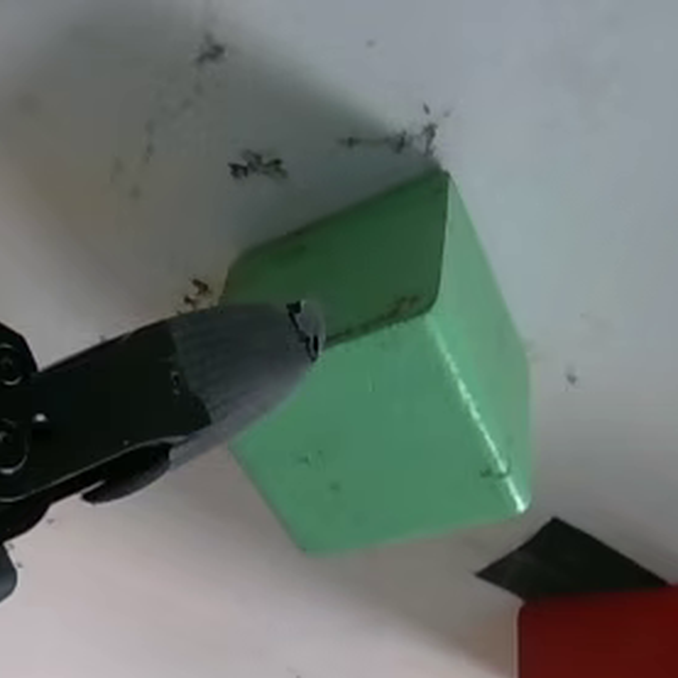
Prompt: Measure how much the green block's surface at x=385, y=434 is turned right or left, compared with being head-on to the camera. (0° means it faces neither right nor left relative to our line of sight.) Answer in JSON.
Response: {"direction": "left", "degrees": 7}

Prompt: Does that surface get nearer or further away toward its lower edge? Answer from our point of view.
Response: further away

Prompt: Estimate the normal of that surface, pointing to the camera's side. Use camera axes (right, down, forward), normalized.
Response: x=-0.13, y=0.55, z=-0.83

